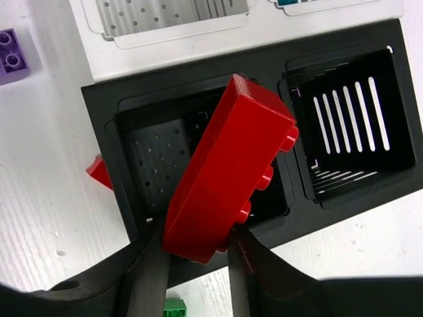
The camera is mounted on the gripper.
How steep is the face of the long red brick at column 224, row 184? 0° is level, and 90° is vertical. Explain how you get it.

Normal (right, down, forward): [-0.01, 0.40, -0.92]
Up: [0.27, -0.02, -0.96]
Result: 29°

